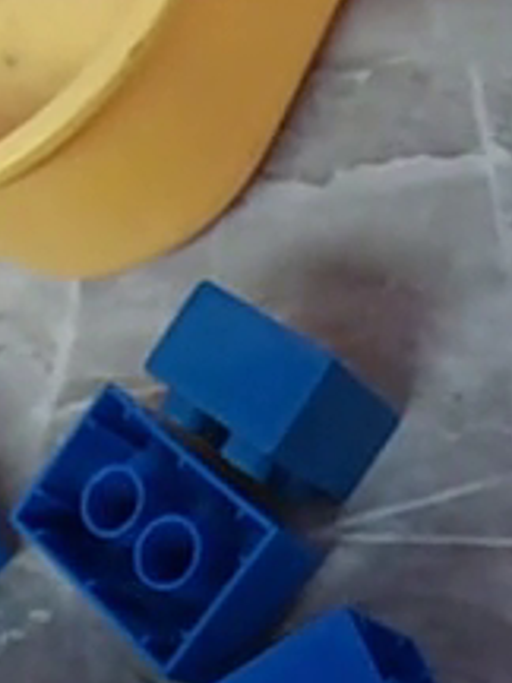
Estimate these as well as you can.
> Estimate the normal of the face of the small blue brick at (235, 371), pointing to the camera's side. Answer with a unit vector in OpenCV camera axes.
(-0.46, -0.35, -0.82)
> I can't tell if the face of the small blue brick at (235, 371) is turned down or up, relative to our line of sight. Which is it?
Up.
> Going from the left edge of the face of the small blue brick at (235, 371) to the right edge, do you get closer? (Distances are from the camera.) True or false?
True.
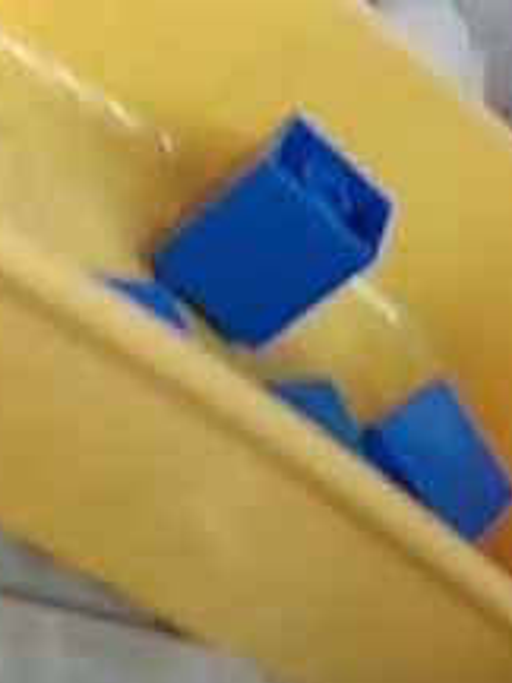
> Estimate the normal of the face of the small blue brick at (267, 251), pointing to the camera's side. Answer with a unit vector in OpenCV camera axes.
(-0.21, 0.50, -0.84)
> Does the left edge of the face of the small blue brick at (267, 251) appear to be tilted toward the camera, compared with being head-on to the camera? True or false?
False.
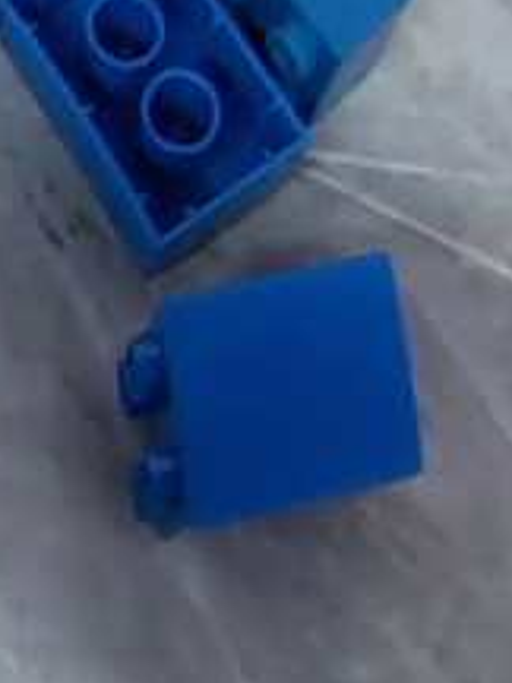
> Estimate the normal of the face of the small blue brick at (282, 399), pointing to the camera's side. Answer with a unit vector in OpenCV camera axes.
(0.19, -0.18, -0.96)
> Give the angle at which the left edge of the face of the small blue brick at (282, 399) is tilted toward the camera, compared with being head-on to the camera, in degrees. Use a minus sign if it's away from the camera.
13
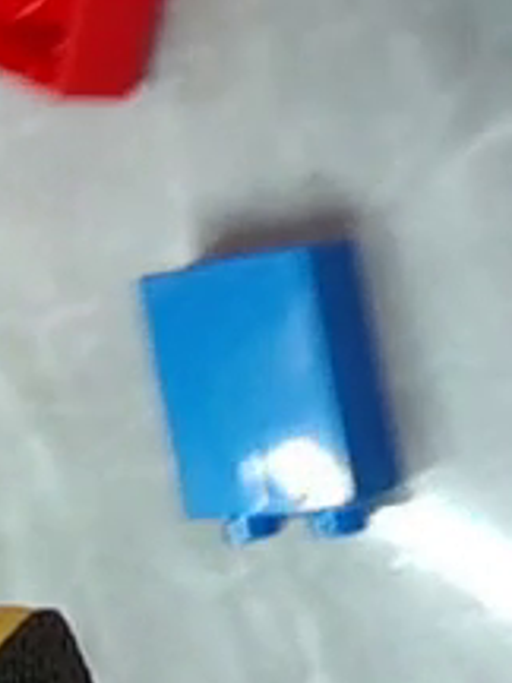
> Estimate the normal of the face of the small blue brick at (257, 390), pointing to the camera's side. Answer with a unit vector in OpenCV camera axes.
(-0.54, 0.15, -0.83)
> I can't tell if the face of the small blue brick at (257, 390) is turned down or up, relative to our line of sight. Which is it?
Down.
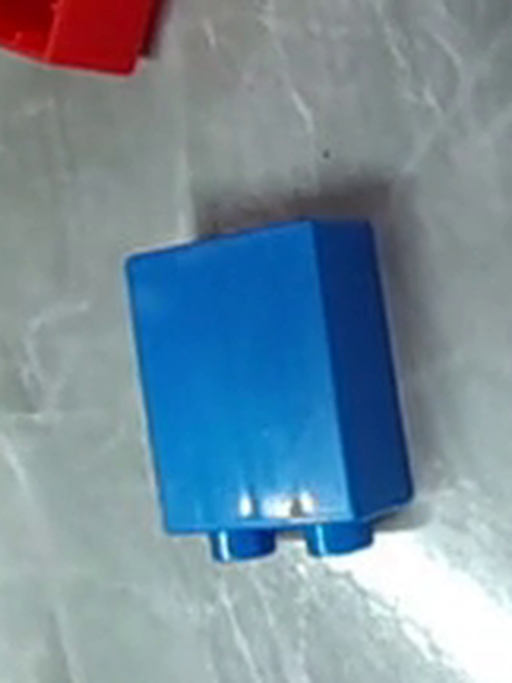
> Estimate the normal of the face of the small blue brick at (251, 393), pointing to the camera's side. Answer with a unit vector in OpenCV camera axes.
(-0.57, 0.06, -0.82)
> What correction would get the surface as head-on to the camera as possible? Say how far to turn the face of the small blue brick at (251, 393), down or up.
Turn it up by 7°.
